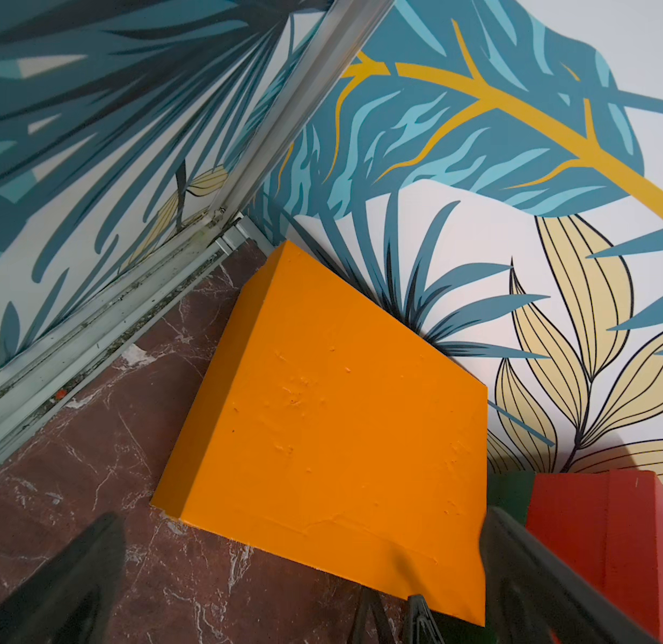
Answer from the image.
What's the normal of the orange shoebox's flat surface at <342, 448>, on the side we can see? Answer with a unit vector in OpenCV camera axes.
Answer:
[0.61, -0.29, -0.74]
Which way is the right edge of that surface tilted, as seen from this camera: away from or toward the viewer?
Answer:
away
